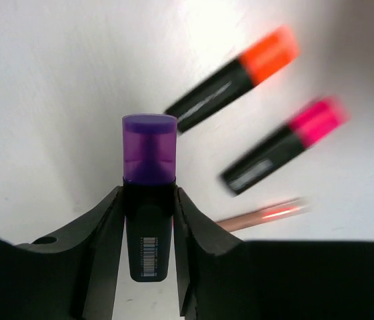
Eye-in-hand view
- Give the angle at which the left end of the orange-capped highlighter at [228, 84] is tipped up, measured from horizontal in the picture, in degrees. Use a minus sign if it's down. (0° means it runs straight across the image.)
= -37
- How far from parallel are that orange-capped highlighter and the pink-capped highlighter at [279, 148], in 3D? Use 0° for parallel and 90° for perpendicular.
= 5 deg
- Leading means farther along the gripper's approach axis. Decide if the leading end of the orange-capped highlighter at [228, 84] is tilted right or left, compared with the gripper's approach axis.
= right
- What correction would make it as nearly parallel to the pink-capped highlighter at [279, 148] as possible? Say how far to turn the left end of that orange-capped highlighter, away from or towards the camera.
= 0 deg
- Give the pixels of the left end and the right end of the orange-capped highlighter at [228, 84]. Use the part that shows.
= [174, 124] and [293, 36]
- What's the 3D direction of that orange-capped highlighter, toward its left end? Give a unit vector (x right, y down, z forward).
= x=-0.81, y=0.57, z=0.14
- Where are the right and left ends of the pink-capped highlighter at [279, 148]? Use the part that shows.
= [338, 102] and [228, 187]
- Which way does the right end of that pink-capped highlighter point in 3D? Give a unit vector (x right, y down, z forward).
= x=0.76, y=-0.63, z=-0.16
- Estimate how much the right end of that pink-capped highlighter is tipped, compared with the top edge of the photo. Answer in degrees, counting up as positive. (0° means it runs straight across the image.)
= 37
